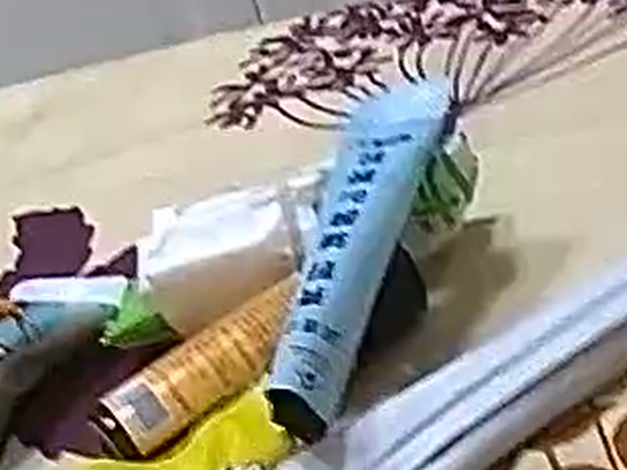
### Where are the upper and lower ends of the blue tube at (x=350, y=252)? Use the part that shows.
(x=419, y=70) and (x=289, y=438)

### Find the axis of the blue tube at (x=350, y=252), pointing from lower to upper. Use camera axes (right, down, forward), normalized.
[0.26, -0.68, 0.68]

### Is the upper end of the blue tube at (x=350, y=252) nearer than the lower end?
No.

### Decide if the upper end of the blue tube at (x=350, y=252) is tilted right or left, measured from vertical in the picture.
Right.

